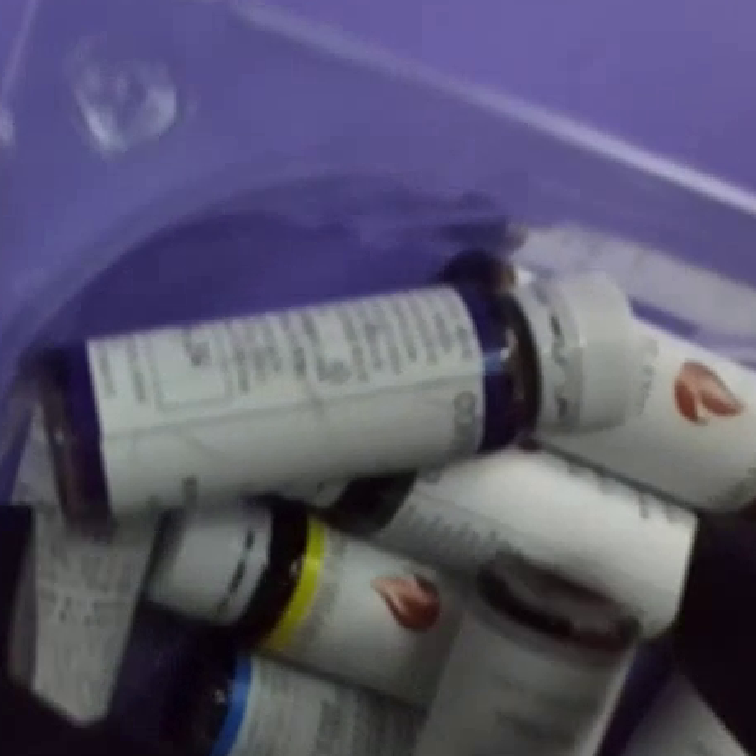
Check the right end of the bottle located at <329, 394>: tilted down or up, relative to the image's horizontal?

up

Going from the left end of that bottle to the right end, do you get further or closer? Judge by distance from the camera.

further

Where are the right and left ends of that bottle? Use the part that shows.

<636, 335> and <45, 448>

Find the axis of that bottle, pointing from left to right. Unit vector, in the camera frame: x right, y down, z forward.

(0.95, -0.18, 0.24)

